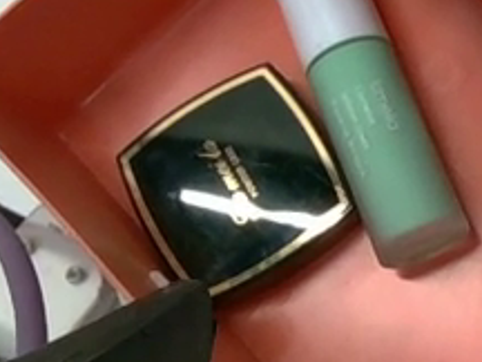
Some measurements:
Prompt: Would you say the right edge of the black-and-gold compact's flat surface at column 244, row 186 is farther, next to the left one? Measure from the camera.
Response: No.

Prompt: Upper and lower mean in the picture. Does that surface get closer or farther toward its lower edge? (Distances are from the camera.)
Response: Closer.

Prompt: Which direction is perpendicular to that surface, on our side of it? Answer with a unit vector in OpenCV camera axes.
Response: (-0.32, -0.26, -0.91)

